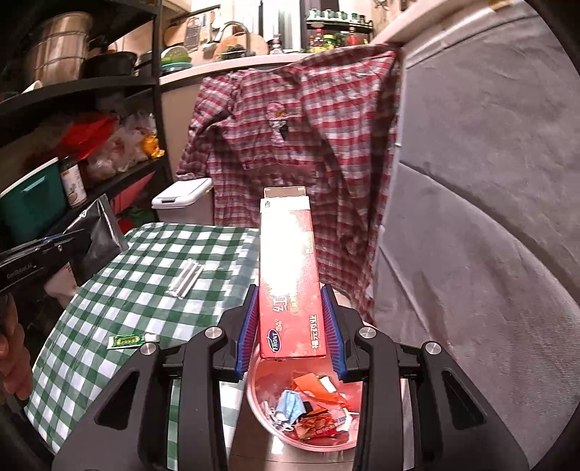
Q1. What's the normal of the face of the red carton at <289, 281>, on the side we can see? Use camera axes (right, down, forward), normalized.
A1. x=-0.03, y=-0.55, z=-0.84

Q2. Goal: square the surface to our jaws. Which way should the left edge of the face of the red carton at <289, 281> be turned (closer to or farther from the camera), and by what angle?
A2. Turn it closer to the camera by 2°.

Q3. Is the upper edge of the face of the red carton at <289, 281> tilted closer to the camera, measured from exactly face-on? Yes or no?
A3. No.

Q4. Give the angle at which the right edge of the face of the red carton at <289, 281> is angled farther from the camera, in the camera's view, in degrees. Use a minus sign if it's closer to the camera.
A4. -2

